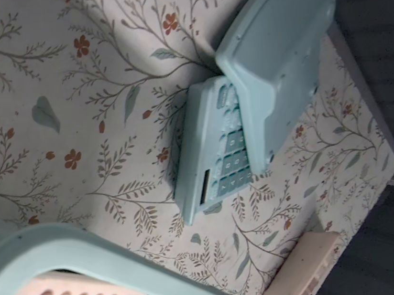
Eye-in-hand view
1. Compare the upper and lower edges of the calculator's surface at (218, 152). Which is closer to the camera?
The upper edge
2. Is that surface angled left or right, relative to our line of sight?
Right
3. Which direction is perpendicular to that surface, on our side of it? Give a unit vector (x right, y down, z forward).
x=0.86, y=0.17, z=-0.47
